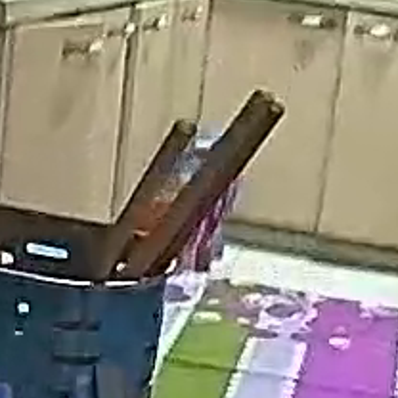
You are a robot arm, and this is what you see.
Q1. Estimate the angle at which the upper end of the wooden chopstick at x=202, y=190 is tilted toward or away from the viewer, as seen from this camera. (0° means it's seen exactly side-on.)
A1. toward by 29°

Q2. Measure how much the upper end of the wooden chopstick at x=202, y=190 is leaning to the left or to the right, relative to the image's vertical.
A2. right by 38°

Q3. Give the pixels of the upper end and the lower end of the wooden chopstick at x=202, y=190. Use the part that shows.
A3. x=273, y=97 and x=130, y=282

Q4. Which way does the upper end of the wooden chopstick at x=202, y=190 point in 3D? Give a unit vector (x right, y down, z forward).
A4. x=0.54, y=-0.69, z=-0.49

